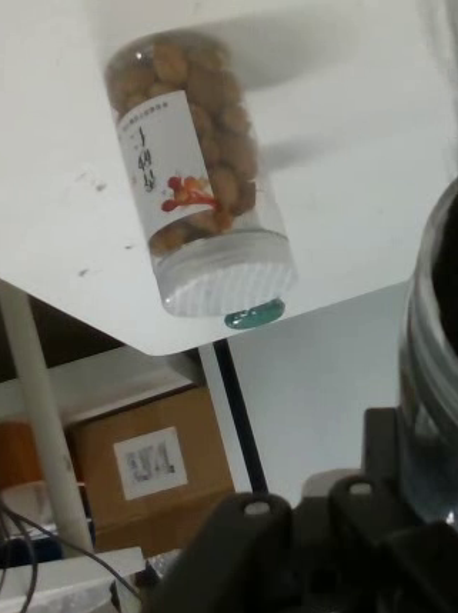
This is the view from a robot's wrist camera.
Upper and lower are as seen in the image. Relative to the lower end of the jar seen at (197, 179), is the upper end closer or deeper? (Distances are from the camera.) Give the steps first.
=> Ends: upper (160, 35); lower (231, 313)
Axis, lower to upper (right, down, forward): (-0.22, -0.93, 0.30)
Result: deeper
